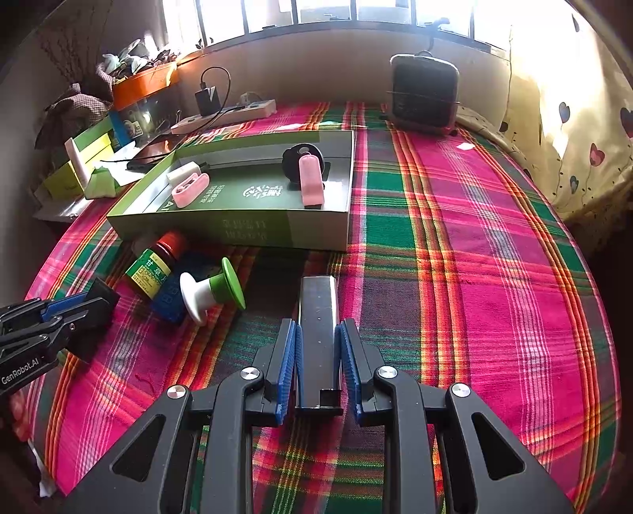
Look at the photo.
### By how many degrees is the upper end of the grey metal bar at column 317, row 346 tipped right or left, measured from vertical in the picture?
1° left

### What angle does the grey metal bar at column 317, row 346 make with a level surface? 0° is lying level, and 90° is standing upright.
2°

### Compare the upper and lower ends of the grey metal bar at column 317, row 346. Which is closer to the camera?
The lower end

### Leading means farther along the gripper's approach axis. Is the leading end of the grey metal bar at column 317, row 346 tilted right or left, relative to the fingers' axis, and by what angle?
1° left

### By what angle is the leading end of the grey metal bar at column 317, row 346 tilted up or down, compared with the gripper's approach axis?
33° up

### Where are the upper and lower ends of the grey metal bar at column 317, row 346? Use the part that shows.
column 316, row 275 and column 319, row 415

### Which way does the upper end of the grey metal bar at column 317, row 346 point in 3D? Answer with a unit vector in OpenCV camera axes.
[-0.02, -0.72, 0.69]

